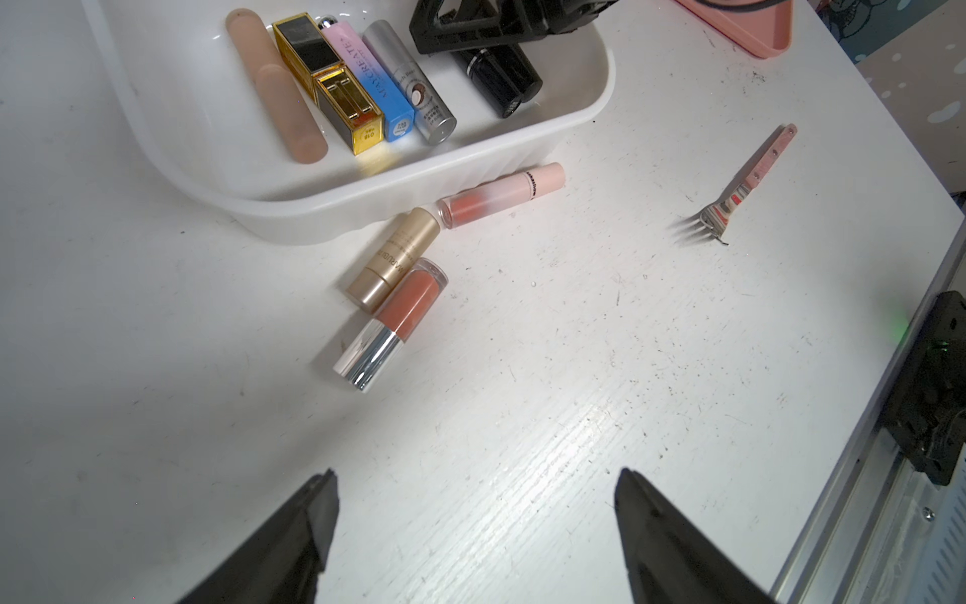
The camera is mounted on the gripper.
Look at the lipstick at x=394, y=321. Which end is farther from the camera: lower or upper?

the upper end

